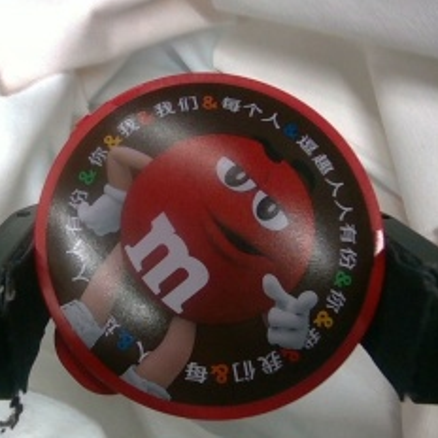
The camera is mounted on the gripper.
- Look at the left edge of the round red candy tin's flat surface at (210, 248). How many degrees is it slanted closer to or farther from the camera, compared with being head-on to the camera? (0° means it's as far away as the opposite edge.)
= 7 degrees closer.
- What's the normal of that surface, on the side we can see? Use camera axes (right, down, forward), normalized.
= x=0.13, y=-0.14, z=-0.98
